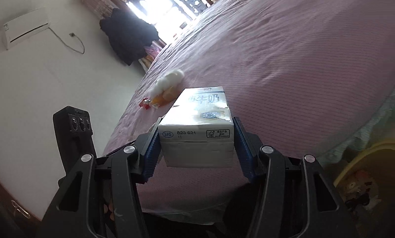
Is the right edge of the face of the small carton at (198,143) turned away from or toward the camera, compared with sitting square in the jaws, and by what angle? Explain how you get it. Normal (right, down, forward): x=-0.09, y=0.37, z=-0.93
Line between the fingertips: x=1.00, y=0.00, z=0.01
Result: toward by 6 deg
